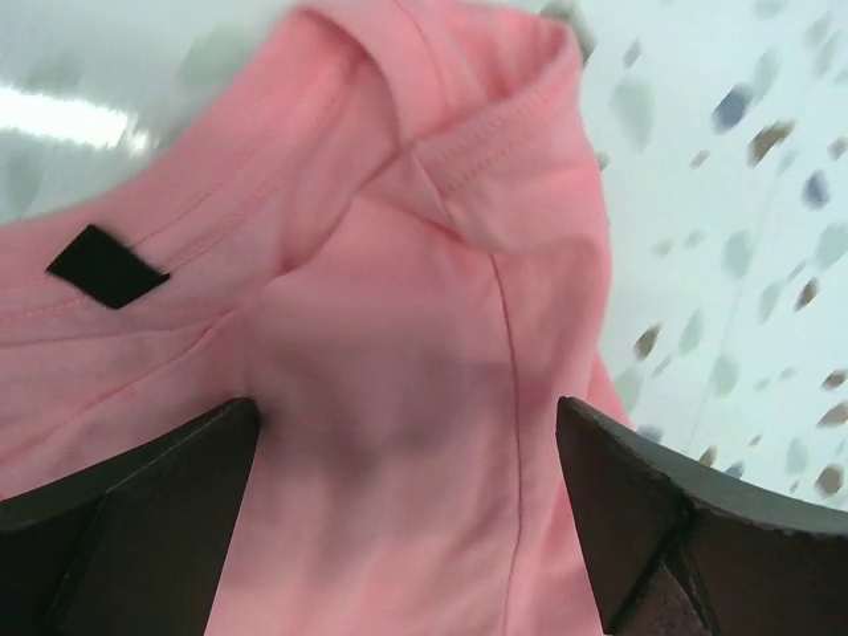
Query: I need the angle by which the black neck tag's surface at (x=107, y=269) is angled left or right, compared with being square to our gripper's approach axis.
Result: Right by 23 degrees.
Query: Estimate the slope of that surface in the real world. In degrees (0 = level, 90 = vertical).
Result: 2 degrees.
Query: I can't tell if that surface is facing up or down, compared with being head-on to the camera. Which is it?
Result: Down.
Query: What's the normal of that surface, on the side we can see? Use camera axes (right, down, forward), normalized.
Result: [0.33, 0.24, -0.91]
